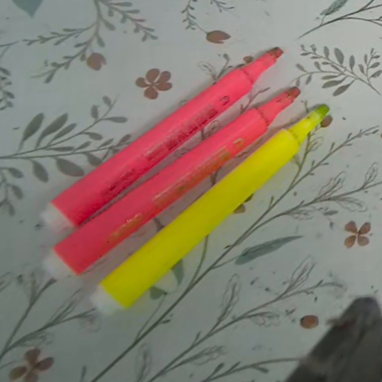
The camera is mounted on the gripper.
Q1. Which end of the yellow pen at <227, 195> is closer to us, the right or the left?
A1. The left end.

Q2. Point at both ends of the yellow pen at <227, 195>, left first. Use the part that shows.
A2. <100, 310> and <326, 106>

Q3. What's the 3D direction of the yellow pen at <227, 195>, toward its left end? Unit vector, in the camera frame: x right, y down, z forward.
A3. [-0.73, 0.67, -0.12]

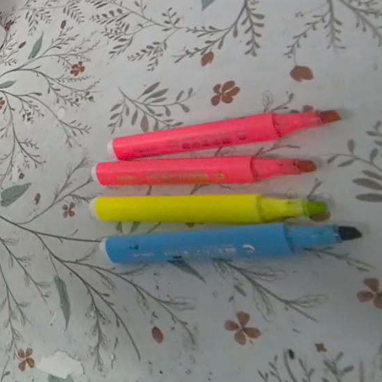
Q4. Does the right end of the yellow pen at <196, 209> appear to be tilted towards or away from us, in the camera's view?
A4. Towards.

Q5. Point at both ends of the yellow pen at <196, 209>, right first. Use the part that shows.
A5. <327, 209> and <92, 209>

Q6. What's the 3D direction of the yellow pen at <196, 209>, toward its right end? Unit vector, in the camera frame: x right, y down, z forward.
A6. [0.92, -0.07, -0.38]

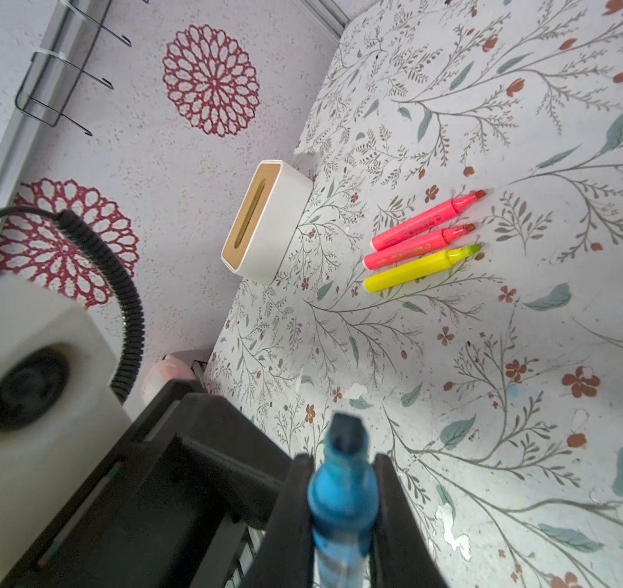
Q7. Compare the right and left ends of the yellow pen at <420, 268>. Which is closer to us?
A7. The right end.

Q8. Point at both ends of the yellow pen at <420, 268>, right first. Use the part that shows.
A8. <480, 247> and <365, 287>

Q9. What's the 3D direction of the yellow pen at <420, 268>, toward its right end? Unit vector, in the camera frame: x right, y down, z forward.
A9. [0.59, -0.22, -0.78]

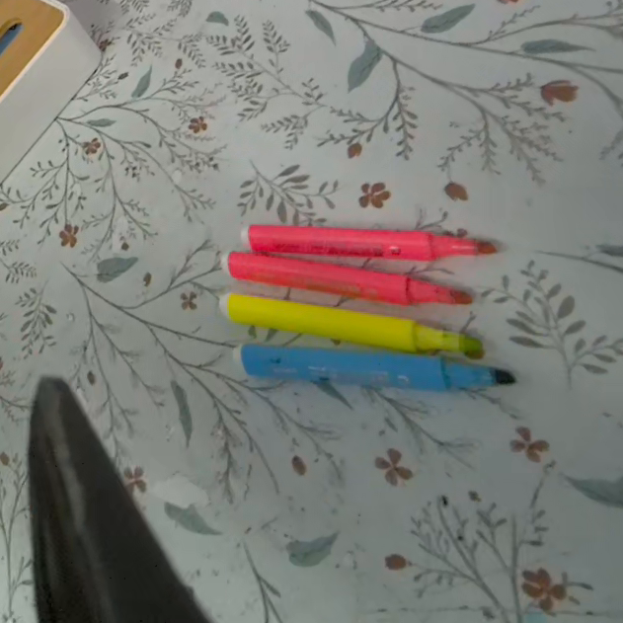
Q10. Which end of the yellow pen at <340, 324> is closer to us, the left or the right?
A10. The right end.

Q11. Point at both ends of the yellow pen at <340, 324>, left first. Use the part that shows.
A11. <221, 304> and <481, 348>

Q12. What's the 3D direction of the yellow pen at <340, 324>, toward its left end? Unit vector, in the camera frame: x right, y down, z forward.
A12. [-0.95, -0.07, 0.30]

